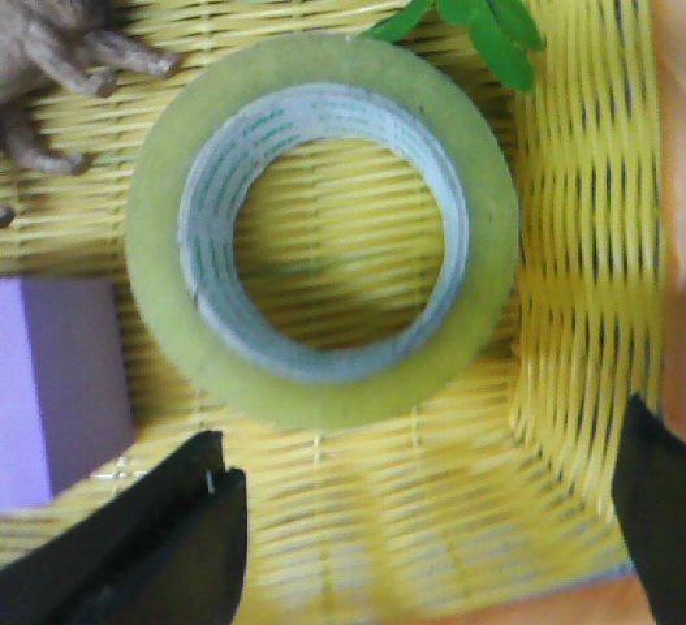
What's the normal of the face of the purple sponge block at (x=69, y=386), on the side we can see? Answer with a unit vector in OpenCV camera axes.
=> (0.99, -0.14, -0.07)
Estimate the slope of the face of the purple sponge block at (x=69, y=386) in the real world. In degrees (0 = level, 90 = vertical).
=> 89°
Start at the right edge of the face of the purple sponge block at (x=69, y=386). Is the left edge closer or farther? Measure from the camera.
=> closer
